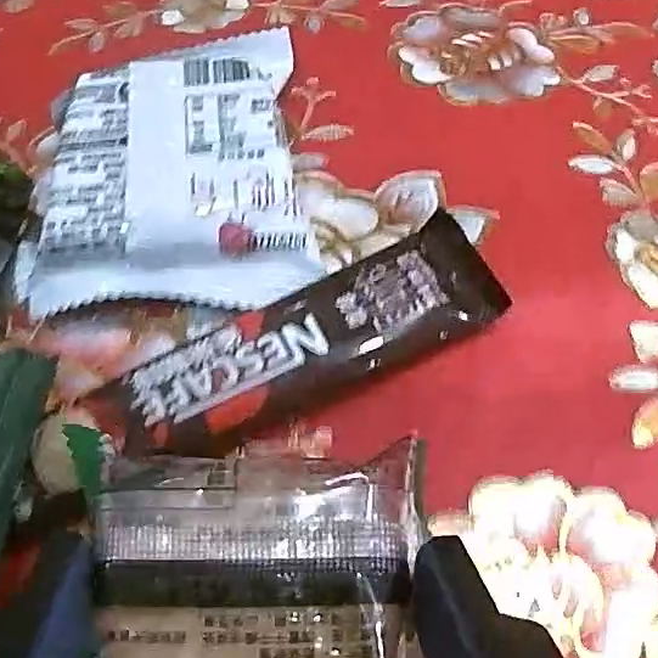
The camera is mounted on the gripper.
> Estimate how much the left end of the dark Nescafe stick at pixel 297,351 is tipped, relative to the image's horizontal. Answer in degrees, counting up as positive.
-25
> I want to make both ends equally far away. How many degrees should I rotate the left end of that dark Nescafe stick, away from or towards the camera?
Turn it away from the camera by 9 degrees.
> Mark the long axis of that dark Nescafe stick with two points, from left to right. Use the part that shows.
102,443 and 492,260
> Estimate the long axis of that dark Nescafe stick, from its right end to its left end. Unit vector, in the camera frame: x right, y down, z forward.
[-0.89, 0.42, -0.19]
